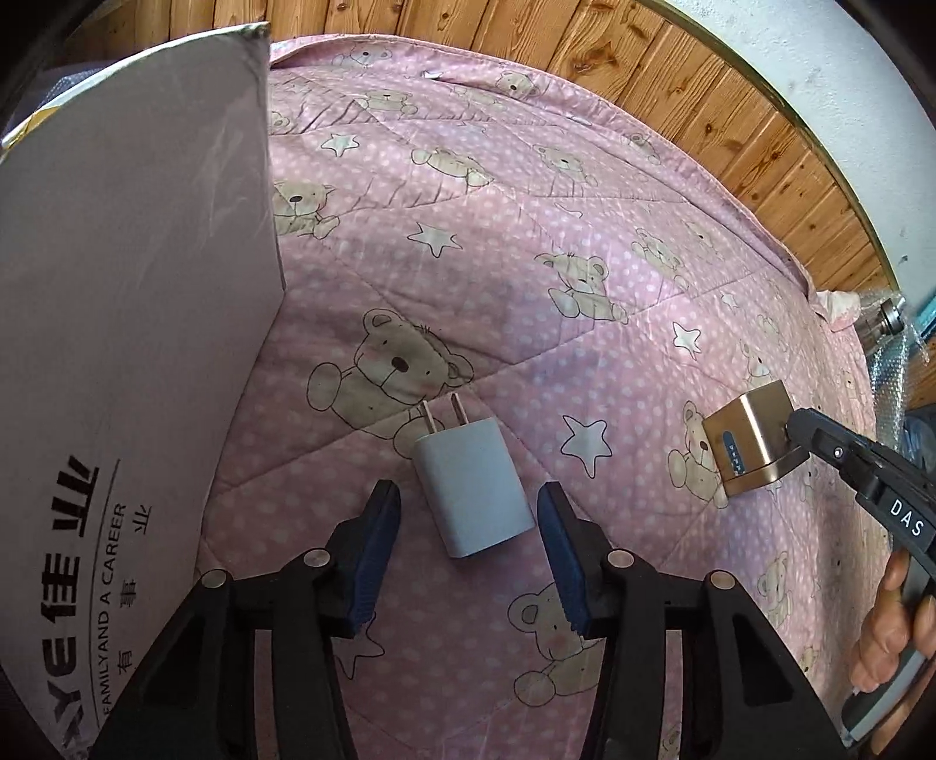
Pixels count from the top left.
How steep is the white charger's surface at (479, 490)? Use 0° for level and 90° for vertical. 11°.
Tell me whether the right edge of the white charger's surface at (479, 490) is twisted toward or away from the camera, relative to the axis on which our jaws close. Away from the camera.
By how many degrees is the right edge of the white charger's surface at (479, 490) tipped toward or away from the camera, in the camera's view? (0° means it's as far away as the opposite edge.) 11° away from the camera.
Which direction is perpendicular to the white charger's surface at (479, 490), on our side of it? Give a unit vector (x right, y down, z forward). x=0.16, y=-0.31, z=-0.94
